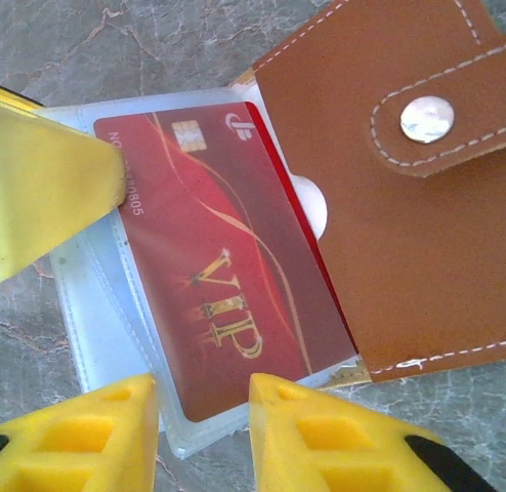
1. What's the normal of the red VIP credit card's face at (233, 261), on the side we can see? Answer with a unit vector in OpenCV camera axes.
(0.35, -0.35, -0.87)
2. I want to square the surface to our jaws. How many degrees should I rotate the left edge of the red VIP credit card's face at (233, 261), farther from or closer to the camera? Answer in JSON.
{"turn": "farther", "degrees": 14}
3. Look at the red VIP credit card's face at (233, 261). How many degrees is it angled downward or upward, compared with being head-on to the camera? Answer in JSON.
{"direction": "up", "degrees": 19}
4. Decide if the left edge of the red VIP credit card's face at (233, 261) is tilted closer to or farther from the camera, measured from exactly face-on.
Closer
